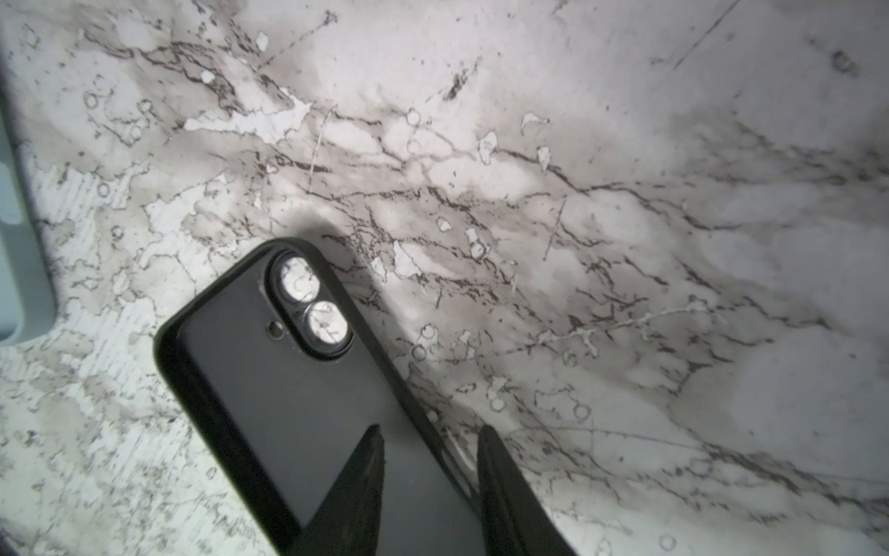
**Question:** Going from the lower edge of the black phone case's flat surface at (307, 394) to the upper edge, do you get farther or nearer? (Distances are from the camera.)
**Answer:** Nearer

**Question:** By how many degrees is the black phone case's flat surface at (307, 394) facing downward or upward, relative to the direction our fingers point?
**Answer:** 22° up

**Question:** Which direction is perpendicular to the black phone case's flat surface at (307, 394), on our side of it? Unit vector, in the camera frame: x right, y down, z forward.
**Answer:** (-0.05, 0.12, -0.99)

